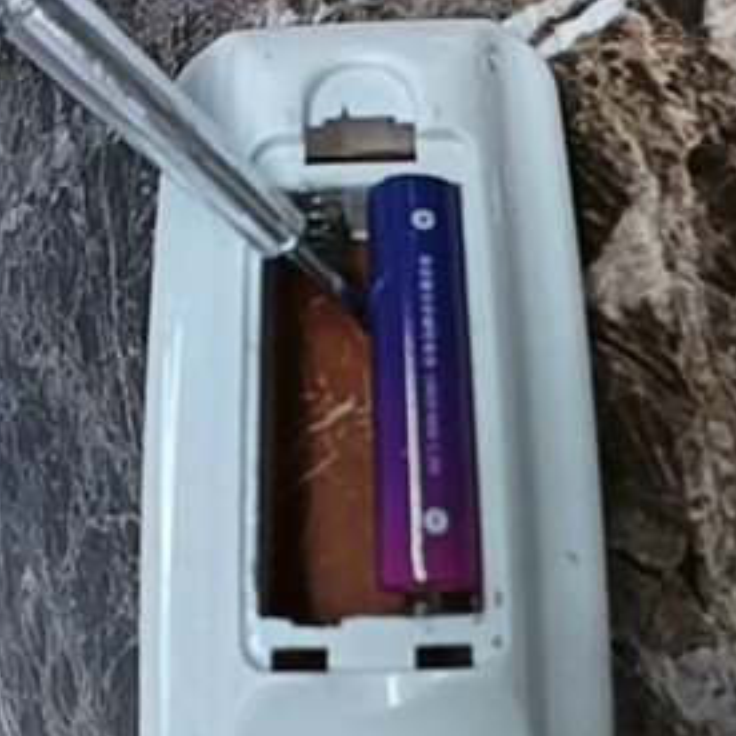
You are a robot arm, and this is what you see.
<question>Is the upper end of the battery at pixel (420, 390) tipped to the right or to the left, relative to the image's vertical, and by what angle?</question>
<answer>2° left.</answer>
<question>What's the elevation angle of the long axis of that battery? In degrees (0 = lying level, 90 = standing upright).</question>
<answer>10°.</answer>
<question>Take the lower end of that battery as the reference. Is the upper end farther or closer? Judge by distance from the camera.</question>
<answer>Farther.</answer>
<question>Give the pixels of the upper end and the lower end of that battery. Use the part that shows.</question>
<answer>(412, 176) and (426, 605)</answer>
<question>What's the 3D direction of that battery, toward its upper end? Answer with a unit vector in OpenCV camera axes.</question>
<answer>[-0.02, -0.96, 0.28]</answer>
